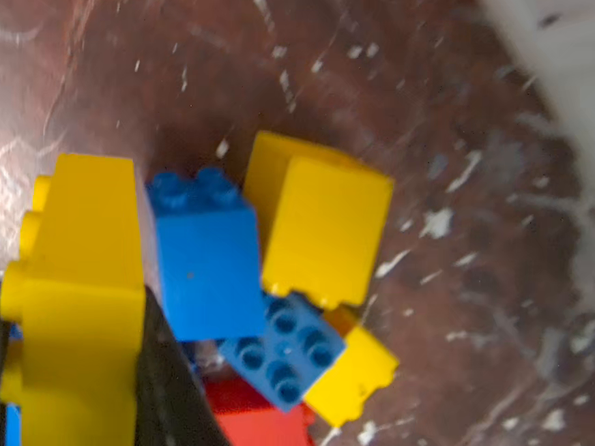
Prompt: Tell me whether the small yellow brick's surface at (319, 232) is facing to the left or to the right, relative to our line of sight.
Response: To the right.

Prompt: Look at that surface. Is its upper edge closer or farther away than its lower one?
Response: Closer.

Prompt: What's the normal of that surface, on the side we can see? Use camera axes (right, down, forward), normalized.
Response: x=0.36, y=0.37, z=-0.86

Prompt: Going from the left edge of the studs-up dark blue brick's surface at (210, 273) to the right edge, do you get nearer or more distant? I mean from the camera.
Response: More distant.

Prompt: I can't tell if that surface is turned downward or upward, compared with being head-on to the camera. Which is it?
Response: Downward.

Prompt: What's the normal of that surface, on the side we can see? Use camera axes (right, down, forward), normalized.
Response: x=0.37, y=0.37, z=-0.85

